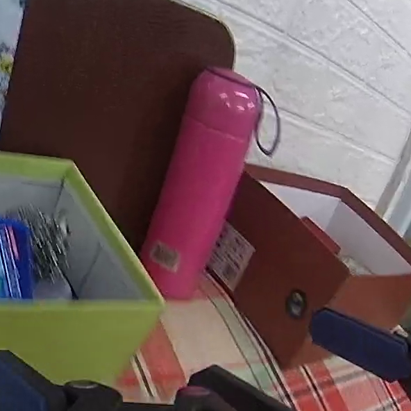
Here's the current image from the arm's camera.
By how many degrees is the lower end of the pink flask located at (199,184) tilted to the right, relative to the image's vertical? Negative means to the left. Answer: -17
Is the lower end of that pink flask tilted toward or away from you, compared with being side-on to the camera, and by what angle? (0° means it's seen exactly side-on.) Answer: 17 degrees away.
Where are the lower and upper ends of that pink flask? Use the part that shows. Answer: (160,295) and (229,70)
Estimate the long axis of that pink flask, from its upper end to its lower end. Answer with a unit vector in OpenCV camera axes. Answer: x=-0.33, y=0.89, z=0.31
